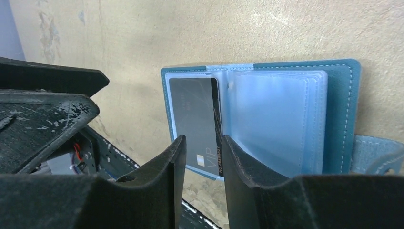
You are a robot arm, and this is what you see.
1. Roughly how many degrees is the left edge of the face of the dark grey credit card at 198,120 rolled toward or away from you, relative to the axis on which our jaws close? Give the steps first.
Normal (right, down, forward): [-0.62, 0.29, -0.72]
Line between the fingertips: [1.00, 0.00, -0.02]
Result: away from me by 38°
